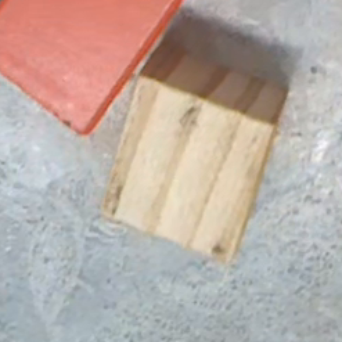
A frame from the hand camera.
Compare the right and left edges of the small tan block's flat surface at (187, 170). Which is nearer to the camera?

The right edge.

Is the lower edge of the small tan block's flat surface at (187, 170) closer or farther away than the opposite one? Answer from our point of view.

Farther away.

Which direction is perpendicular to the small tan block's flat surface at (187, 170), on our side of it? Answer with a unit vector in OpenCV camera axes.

(-0.28, 0.49, -0.83)

